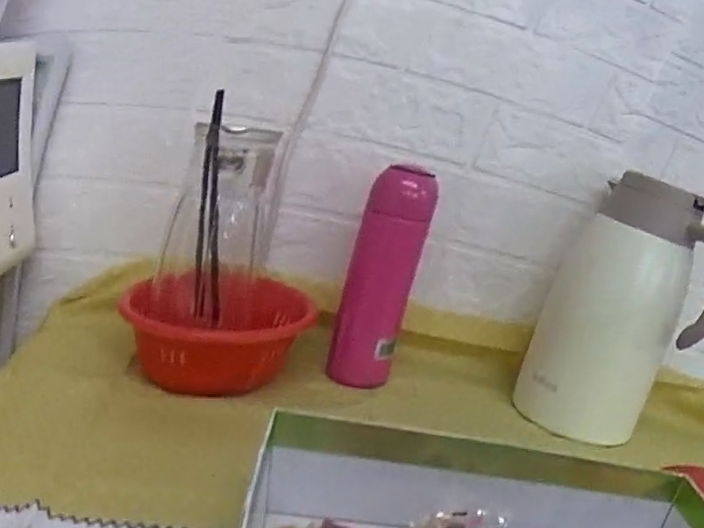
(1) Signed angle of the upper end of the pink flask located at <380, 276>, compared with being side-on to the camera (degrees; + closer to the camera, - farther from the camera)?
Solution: 10
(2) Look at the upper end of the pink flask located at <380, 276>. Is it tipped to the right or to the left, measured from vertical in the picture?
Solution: right
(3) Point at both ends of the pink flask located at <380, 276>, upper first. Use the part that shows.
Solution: <414, 166> and <355, 388>
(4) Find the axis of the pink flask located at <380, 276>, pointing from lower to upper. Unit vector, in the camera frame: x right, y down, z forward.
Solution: [0.21, -0.96, -0.17]
